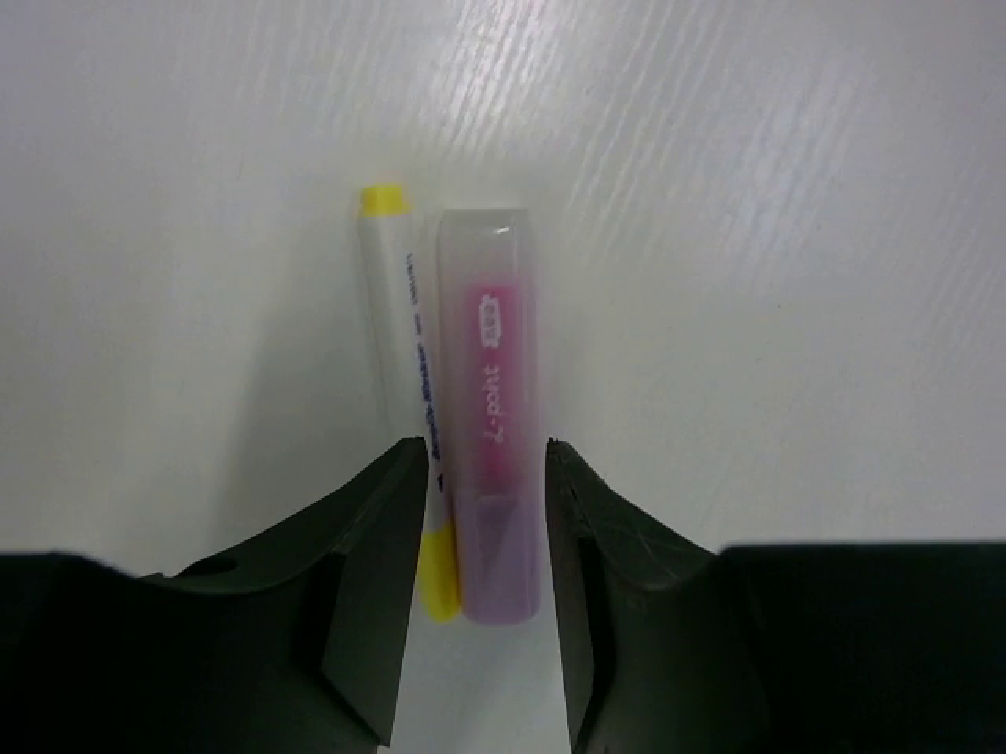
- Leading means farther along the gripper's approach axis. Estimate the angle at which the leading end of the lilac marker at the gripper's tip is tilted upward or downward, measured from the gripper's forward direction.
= up by 56 deg
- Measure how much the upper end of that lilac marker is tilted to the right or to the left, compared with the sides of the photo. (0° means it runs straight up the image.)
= left by 4 deg
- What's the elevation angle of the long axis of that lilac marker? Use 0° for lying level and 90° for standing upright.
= 1 deg
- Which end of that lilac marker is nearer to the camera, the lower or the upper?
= upper
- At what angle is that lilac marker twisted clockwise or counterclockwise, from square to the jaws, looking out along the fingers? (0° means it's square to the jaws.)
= CCW by 4 deg
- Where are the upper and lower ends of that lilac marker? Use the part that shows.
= (476, 210) and (506, 624)
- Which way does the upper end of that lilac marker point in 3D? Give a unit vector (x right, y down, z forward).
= [-0.06, -0.96, -0.27]
